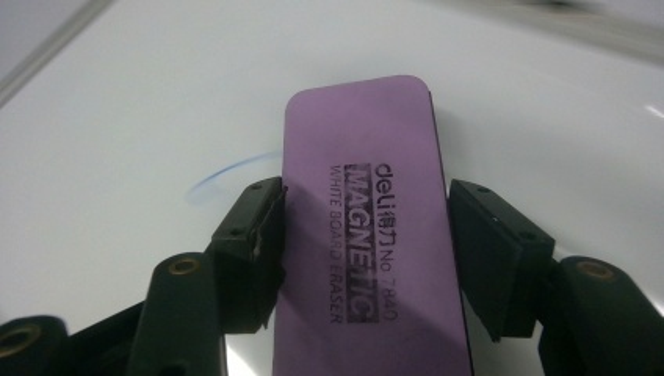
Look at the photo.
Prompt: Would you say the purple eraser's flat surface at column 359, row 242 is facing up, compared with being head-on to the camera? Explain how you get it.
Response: Normal (right, down, forward): x=-0.20, y=-0.34, z=-0.92
Result: Yep.

